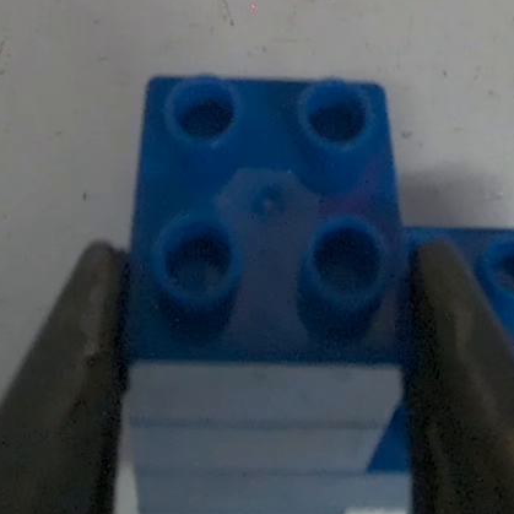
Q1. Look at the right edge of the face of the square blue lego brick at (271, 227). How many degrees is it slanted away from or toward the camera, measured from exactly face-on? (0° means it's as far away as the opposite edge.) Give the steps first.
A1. Normal (right, down, forward): [-0.01, -0.39, -0.92]
Result: 0°

